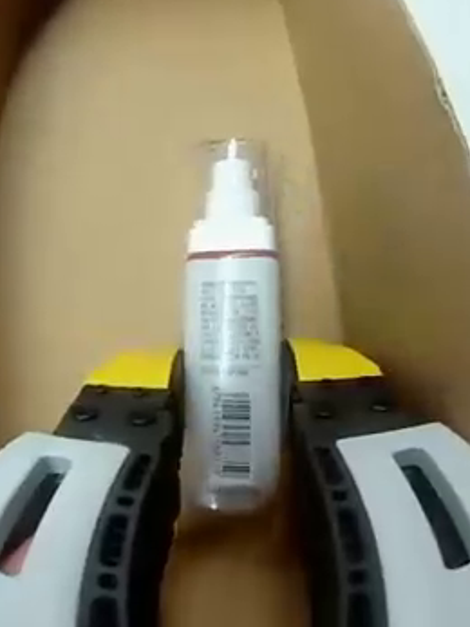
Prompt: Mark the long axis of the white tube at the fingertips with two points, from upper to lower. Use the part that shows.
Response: <235, 140> and <230, 512>

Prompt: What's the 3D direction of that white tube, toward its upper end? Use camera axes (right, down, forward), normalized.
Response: (0.01, -0.98, 0.21)

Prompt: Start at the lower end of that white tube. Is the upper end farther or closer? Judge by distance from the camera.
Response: farther

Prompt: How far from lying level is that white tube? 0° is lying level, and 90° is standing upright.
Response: 9 deg

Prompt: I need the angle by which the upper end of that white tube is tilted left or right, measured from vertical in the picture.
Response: 1 deg right

